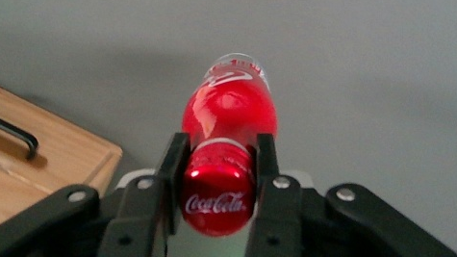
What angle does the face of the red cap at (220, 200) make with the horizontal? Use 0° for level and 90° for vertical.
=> 4°
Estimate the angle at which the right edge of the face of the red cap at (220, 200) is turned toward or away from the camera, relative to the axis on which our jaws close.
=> 1° away
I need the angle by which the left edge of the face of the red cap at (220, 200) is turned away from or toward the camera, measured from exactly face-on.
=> 2° away
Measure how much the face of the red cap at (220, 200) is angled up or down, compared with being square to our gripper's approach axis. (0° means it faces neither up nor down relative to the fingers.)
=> 4° down
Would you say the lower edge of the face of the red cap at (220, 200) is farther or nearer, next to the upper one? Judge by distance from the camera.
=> Farther
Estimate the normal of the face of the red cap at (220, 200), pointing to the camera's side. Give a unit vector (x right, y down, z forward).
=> x=-0.01, y=0.45, z=-0.89
